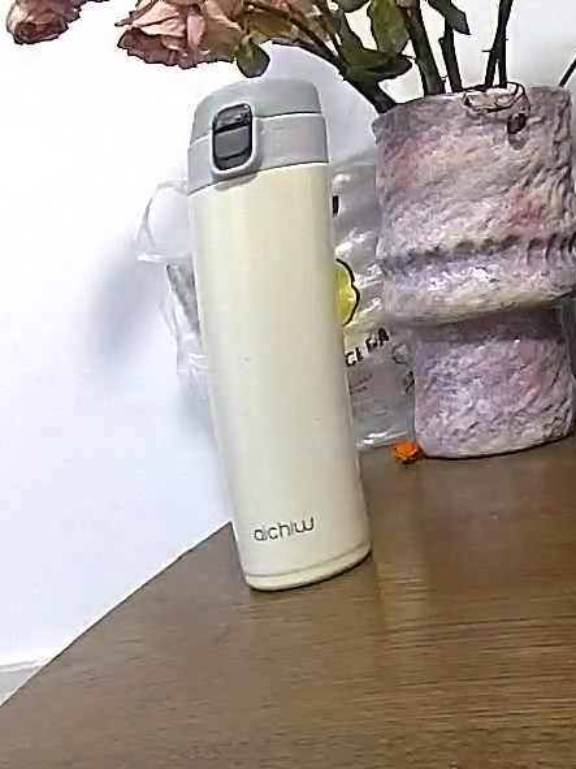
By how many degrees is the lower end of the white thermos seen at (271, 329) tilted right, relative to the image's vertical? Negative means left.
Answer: 4
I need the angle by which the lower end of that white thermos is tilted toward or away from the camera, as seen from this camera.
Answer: Away from the camera by 3°
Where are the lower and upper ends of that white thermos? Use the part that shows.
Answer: (303, 587) and (265, 73)
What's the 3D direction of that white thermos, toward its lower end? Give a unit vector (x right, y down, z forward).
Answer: (0.15, 0.98, 0.11)
